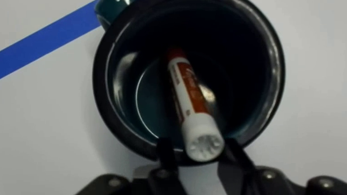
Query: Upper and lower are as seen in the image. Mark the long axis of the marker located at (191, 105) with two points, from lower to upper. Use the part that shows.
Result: (210, 161) and (172, 48)
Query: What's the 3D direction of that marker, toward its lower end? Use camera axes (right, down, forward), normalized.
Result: x=0.15, y=0.56, z=-0.82
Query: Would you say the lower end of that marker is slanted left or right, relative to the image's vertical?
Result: Right
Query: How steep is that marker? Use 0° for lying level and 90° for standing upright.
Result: 44°
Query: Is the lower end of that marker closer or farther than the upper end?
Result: Closer
